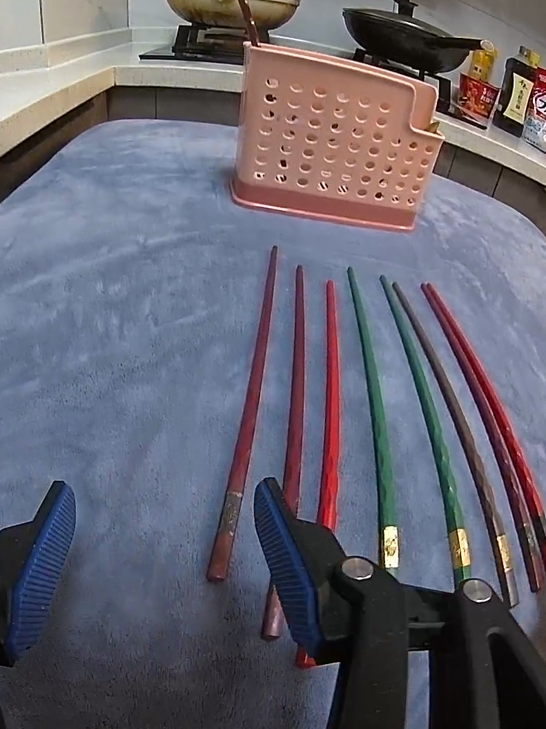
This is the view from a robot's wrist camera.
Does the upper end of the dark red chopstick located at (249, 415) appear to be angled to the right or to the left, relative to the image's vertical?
Right.

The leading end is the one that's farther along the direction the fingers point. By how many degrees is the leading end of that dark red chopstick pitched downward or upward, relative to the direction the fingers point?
Up by 35°.

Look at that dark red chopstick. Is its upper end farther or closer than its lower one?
Farther.

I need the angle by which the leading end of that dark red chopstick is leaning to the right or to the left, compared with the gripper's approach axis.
Right by 19°.

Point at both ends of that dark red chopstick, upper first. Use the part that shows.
(274, 246) and (214, 581)

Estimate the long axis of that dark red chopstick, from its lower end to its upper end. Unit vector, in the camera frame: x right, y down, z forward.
x=0.09, y=-0.72, z=0.69

